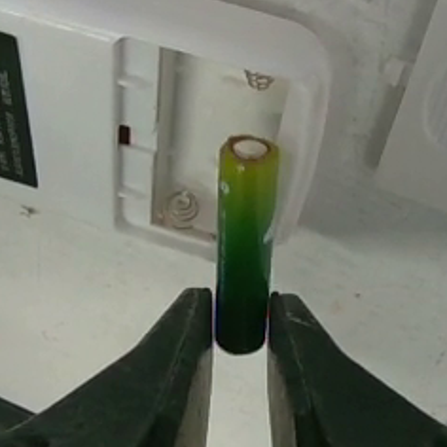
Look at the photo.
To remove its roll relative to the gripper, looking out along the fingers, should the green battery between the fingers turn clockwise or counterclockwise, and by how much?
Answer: turn it CCW by 3 degrees
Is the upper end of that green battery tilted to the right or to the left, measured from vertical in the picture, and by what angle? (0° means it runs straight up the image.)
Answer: right by 3 degrees
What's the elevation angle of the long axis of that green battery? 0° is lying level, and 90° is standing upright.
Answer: 14 degrees
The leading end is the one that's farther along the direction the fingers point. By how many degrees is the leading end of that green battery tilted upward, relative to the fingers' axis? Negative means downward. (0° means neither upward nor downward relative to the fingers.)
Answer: 72
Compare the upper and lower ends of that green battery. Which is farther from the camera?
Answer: lower
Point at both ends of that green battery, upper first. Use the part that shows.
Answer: (251, 135) and (238, 353)
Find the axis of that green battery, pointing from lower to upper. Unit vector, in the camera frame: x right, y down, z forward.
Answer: (0.03, -0.84, -0.55)
